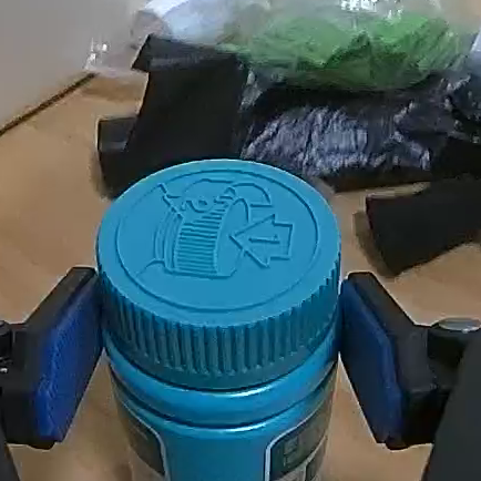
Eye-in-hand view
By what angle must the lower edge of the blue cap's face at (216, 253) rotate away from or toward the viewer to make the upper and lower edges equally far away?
turn it away from the viewer by 45 deg
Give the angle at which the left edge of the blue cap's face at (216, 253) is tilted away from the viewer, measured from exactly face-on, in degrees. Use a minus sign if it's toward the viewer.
4
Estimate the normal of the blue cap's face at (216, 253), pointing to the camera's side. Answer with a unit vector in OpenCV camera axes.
(-0.04, -0.71, -0.70)
